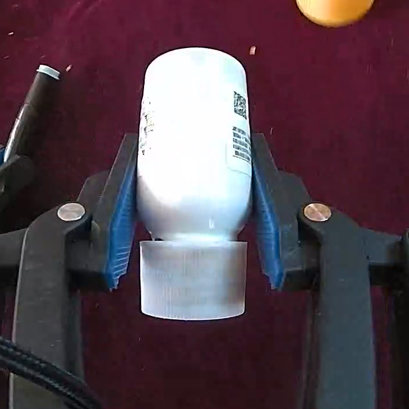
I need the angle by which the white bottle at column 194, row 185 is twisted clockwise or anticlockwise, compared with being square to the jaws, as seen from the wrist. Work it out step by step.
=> Ends: upper column 191, row 48; lower column 197, row 319
Axis, lower to upper (right, down, forward): (-0.03, -1.00, 0.04)
Fingers: (-0.03, -0.62, 0.78)
Result: 2 degrees anticlockwise
